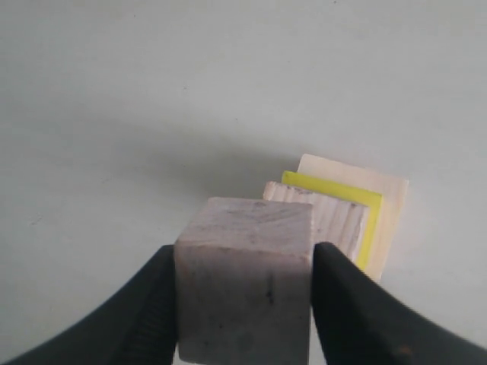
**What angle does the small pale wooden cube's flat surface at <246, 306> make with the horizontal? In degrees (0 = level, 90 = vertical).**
19°.

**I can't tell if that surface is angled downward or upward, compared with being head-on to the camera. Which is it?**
Downward.

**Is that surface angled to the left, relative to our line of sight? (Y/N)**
Y

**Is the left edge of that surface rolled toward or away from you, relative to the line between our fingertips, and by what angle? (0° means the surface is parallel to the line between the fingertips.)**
Away from me by 12°.

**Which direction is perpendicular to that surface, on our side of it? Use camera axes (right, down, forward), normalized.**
[-0.20, 0.25, -0.95]

